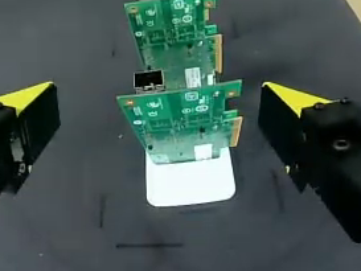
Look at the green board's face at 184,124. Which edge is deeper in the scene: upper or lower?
The lower edge
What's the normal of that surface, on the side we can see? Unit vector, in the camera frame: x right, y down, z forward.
(0.09, 0.91, -0.41)
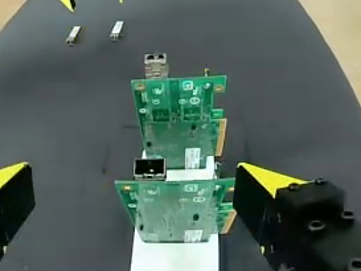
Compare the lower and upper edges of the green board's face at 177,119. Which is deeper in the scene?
The lower edge
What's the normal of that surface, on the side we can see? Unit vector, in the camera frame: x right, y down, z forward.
(0.02, 0.79, -0.61)
